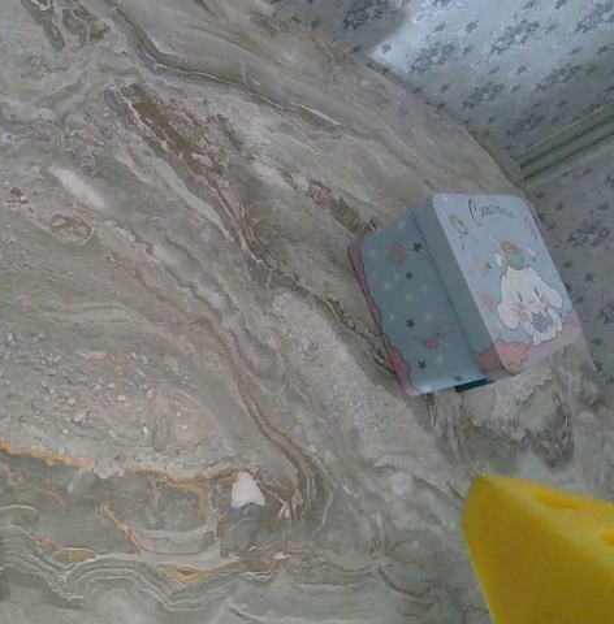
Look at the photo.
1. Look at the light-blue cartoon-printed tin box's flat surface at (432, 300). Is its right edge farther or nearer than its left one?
Nearer.
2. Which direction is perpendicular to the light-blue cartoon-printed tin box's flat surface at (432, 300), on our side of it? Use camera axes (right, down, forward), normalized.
x=-0.65, y=0.14, z=-0.74
